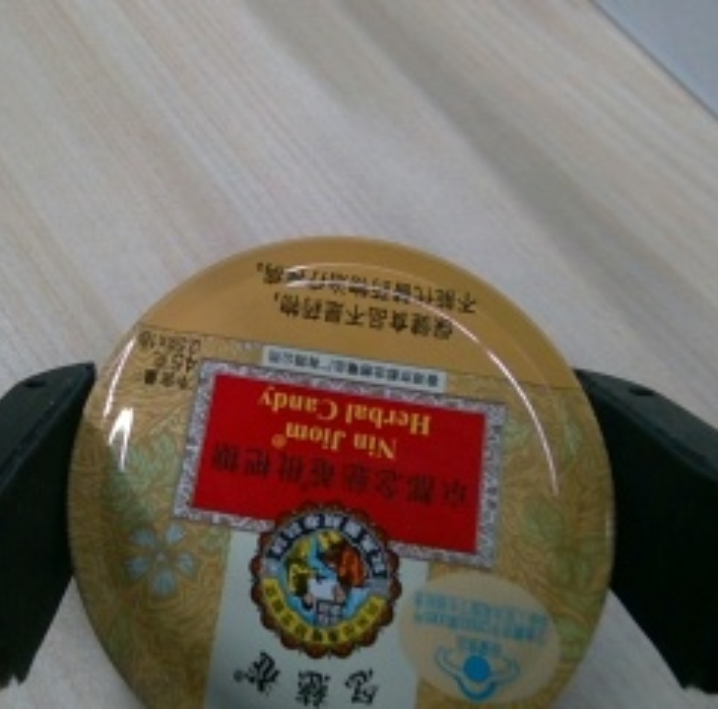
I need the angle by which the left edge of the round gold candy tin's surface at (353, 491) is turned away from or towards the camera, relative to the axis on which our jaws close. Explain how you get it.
Normal (right, down, forward): (0.11, -0.22, -0.97)
Line between the fingertips: (0.99, 0.01, 0.16)
Result: Away from the camera by 3 degrees.
